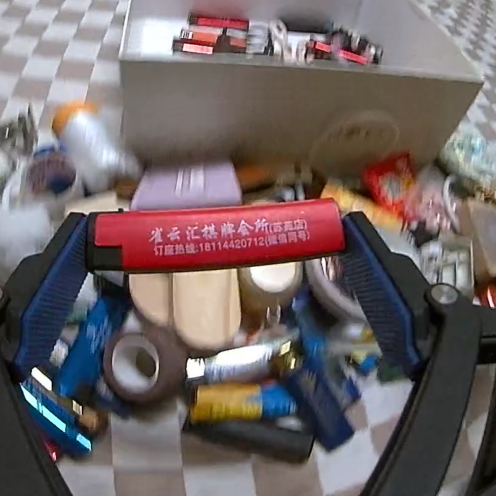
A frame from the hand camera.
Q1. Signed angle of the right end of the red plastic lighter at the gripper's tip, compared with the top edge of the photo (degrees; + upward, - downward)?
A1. 6

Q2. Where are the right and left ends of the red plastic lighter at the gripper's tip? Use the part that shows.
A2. <343, 221> and <84, 248>

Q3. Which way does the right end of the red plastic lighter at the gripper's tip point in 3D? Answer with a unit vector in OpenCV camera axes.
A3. [0.98, -0.12, 0.13]

